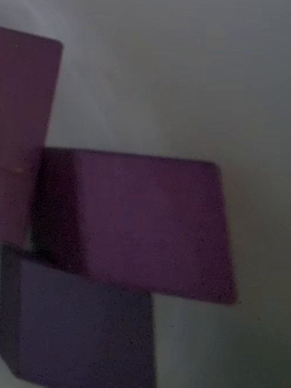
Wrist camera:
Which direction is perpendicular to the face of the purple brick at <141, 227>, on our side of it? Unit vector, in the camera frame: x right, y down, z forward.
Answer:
(0.48, 0.02, -0.88)
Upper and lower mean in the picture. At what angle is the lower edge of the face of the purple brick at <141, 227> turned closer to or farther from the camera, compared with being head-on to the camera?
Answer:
Farther from the camera by 5°.
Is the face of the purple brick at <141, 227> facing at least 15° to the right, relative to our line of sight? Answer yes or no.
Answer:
Yes.
